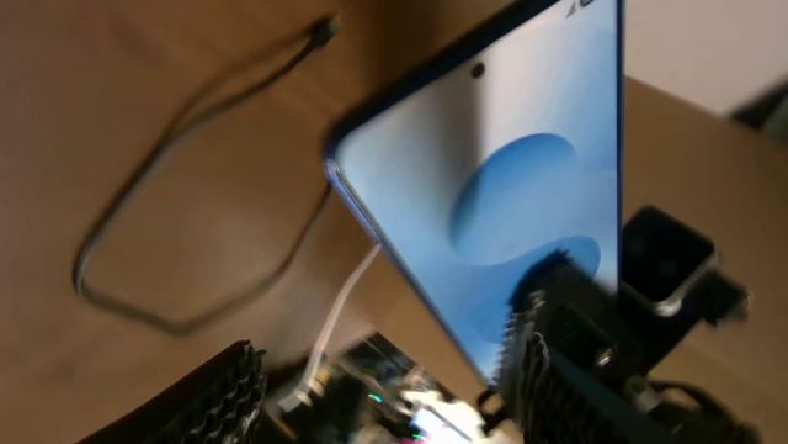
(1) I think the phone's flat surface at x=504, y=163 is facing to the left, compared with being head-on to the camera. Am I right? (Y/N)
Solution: N
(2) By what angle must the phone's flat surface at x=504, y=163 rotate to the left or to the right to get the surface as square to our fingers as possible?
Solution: turn it to the left by 24°
